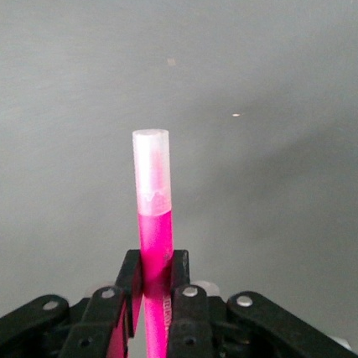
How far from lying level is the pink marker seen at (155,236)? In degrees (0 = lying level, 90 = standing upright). 4°
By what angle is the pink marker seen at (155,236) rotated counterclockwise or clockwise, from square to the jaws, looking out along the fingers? Counterclockwise by 1°
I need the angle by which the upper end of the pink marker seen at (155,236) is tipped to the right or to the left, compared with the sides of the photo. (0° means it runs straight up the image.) To the left by 3°
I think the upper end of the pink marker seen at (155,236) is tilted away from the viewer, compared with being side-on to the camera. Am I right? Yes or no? No
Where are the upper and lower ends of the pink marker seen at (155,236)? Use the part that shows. (150,129) and (161,357)
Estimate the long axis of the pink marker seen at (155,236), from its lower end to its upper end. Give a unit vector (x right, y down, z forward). (-0.03, -0.97, -0.22)
